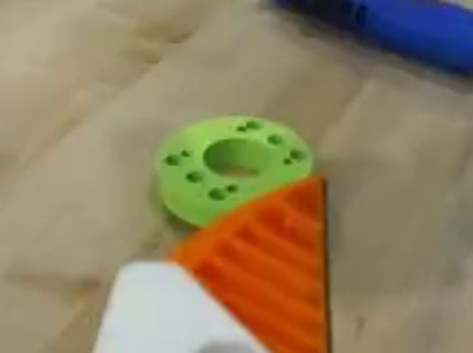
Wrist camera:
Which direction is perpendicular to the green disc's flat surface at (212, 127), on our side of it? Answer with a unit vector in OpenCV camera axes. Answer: (0.01, -0.80, -0.60)
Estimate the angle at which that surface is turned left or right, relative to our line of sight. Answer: 0°
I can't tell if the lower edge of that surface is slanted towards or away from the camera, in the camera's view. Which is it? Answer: Towards
